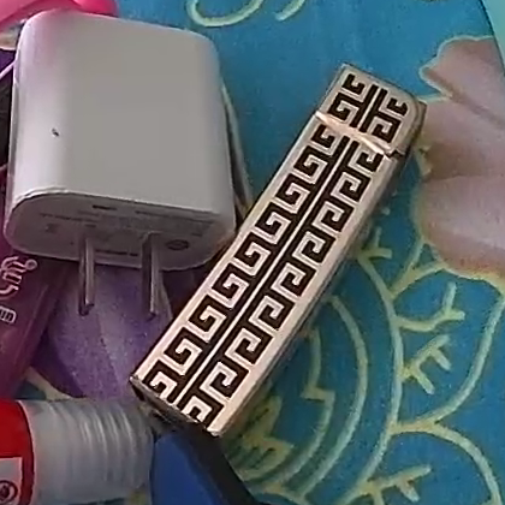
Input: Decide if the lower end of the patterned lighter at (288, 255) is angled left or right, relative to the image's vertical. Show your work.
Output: Ends: lower (173, 423); upper (388, 79)
Result: Left
